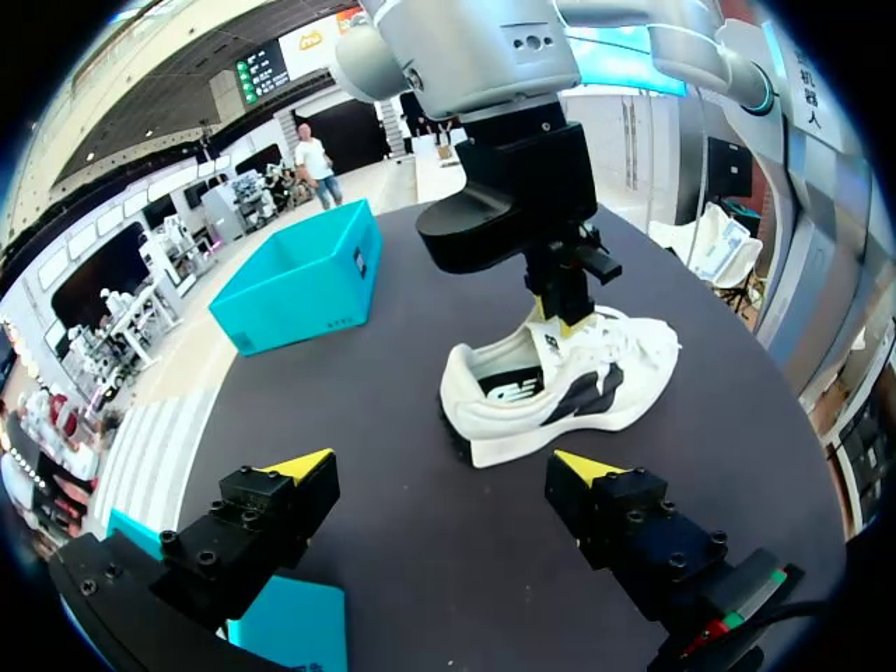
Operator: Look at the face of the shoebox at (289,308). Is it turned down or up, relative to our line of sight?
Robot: down
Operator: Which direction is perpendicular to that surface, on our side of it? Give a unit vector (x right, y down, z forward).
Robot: x=0.12, y=0.66, z=-0.74
